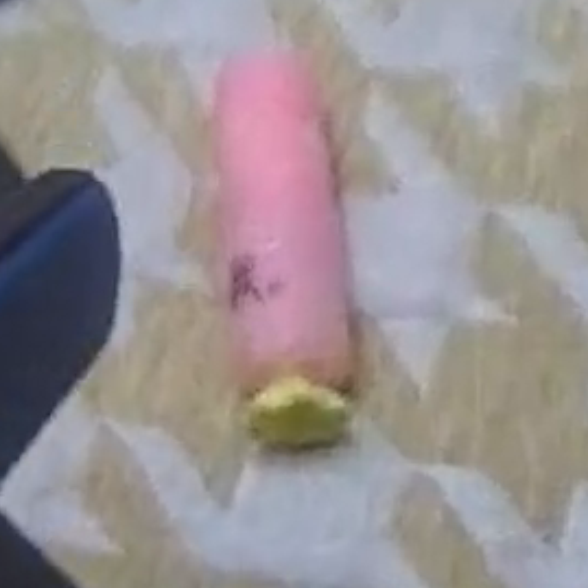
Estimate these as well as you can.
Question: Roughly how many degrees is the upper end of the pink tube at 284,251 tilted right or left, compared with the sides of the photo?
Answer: Left by 6 degrees

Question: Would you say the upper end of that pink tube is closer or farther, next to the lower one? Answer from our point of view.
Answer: Farther

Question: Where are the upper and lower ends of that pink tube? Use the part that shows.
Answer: 264,49 and 307,453

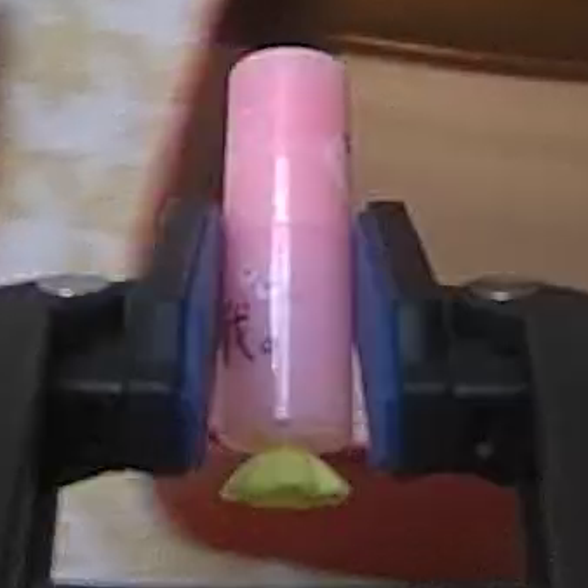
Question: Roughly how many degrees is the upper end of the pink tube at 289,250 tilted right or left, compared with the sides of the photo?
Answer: Left by 1 degree

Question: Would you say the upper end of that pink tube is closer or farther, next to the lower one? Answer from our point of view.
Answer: Farther

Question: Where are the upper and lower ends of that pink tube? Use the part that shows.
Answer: 284,47 and 294,452

